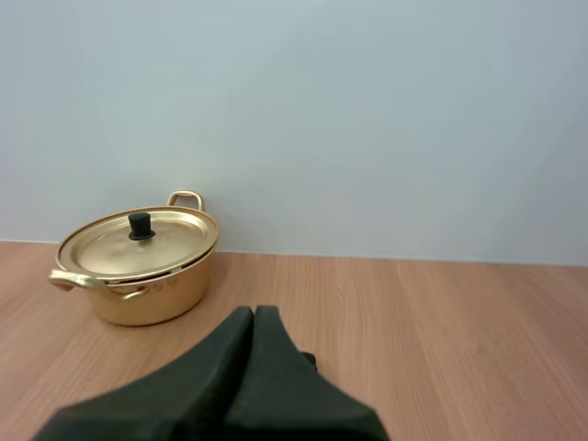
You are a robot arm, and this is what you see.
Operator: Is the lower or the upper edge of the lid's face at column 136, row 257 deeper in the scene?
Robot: upper
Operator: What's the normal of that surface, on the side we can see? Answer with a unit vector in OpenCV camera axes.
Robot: [-0.01, -0.92, -0.40]
